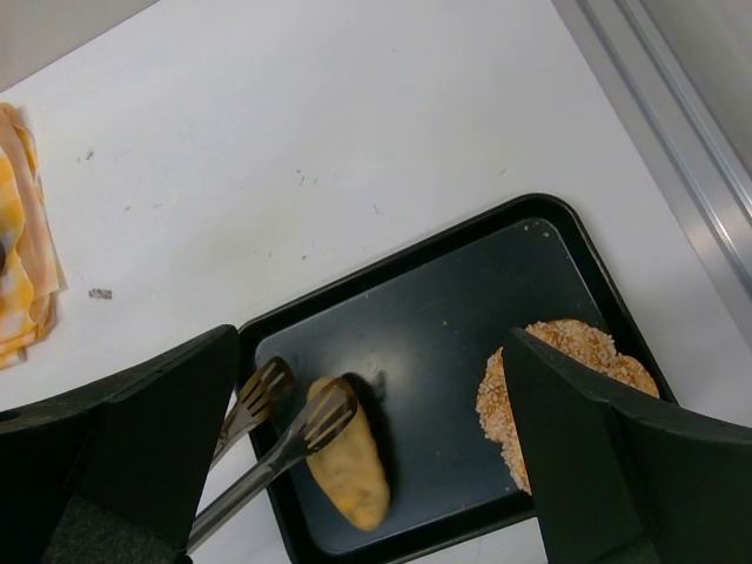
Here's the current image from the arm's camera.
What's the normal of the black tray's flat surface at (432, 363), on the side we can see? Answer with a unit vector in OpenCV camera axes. [-0.23, -0.13, -0.96]
